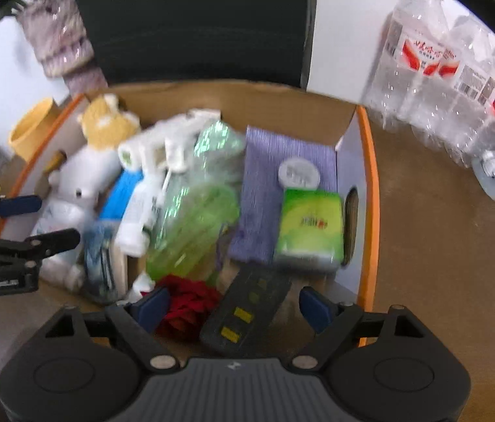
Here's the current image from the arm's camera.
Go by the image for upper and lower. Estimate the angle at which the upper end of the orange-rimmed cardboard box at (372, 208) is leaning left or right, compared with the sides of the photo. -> Left by 1°
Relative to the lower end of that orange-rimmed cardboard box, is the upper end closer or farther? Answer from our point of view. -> Farther
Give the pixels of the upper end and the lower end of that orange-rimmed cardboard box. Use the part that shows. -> (362, 105) and (365, 311)
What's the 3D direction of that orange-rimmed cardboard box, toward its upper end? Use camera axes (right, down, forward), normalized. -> (0.24, -0.86, 0.45)
